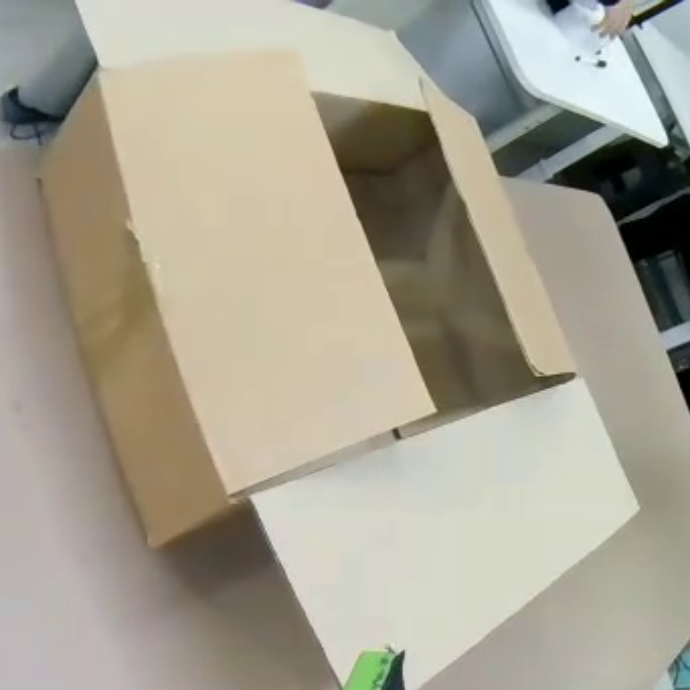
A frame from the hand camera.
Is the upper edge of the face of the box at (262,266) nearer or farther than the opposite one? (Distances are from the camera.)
Farther

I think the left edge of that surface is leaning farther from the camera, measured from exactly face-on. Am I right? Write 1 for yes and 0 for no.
0

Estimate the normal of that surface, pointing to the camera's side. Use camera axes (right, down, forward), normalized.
x=0.39, y=-0.33, z=-0.86

